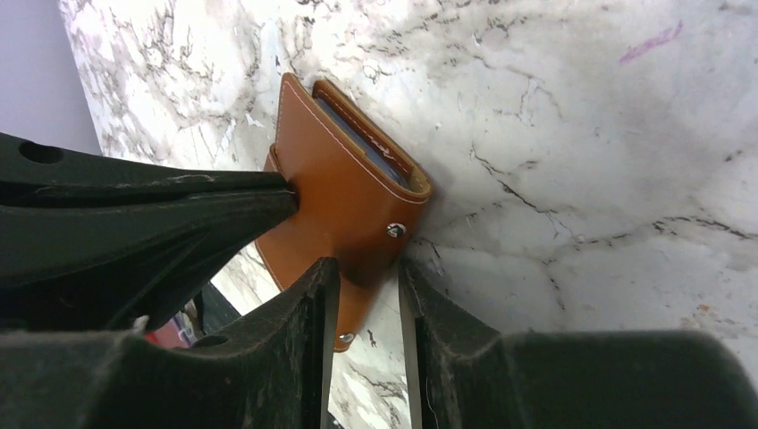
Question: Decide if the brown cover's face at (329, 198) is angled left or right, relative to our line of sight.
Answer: Left.

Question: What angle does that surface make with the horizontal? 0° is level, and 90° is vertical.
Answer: 2 deg.

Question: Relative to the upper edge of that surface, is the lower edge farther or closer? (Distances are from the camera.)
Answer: Farther.

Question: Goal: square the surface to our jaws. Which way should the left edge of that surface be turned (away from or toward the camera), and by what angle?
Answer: Turn it toward the camera by 44 deg.

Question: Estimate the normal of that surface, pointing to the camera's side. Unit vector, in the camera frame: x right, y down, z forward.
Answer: [-0.71, 0.27, -0.65]

